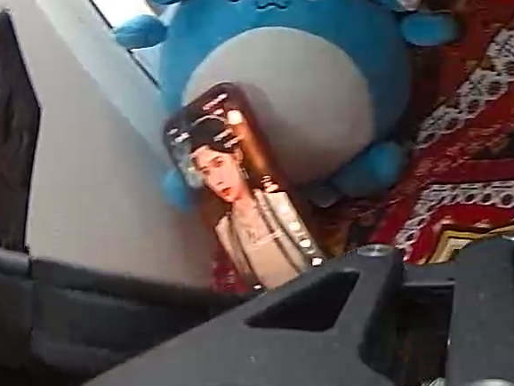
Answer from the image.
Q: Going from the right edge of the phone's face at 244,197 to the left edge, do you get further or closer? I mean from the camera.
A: further
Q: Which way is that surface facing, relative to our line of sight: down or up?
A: down
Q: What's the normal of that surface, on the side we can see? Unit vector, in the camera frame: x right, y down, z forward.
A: [-0.45, 0.29, -0.85]
